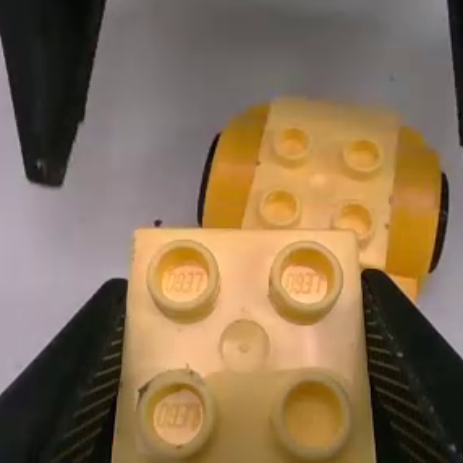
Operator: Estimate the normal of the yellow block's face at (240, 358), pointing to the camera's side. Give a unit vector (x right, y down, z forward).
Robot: (-0.04, -0.33, -0.94)
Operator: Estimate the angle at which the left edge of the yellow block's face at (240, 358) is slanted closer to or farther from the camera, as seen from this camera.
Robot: Farther by 2 deg.
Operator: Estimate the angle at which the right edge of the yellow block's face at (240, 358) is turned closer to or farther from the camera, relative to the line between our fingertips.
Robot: Closer by 1 deg.
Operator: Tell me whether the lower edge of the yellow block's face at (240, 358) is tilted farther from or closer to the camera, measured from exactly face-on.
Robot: Closer.
